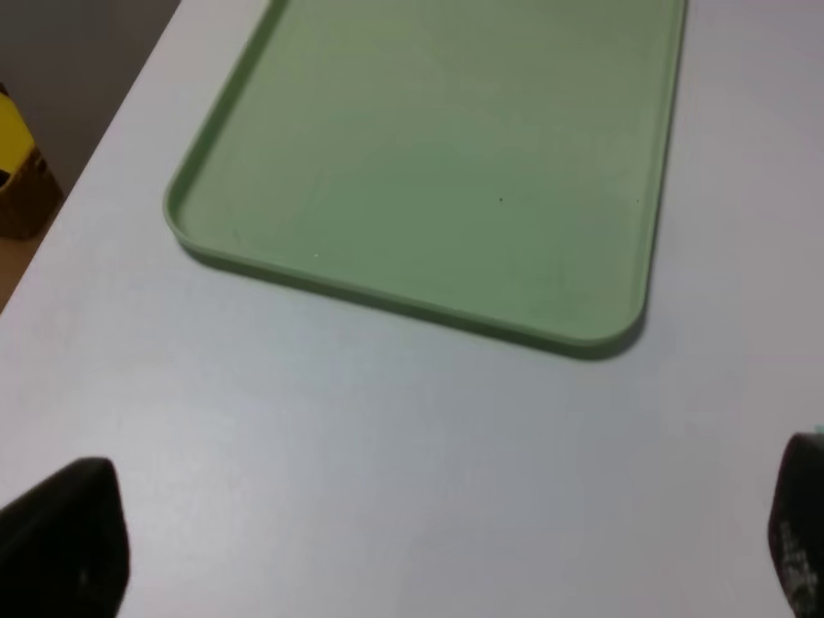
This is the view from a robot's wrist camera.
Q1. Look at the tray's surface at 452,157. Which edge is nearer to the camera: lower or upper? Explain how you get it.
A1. Normal (right, down, forward): x=0.01, y=-0.52, z=-0.86
Result: the lower edge

